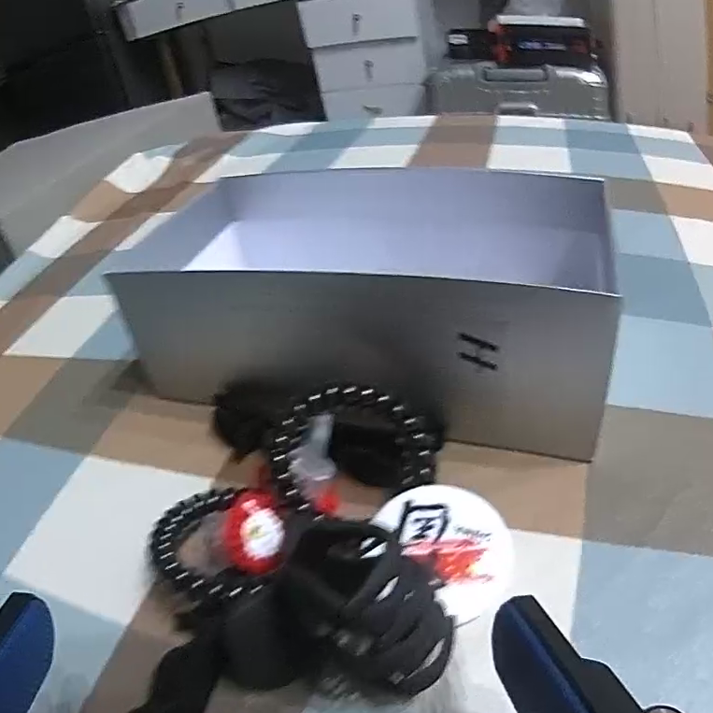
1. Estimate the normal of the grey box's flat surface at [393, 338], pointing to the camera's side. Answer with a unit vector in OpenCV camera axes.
x=-0.32, y=0.59, z=-0.74
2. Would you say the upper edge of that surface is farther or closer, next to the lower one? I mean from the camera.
closer
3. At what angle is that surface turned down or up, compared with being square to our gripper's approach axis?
34 degrees down
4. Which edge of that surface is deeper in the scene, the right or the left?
left
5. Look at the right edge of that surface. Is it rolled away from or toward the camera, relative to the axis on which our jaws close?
toward
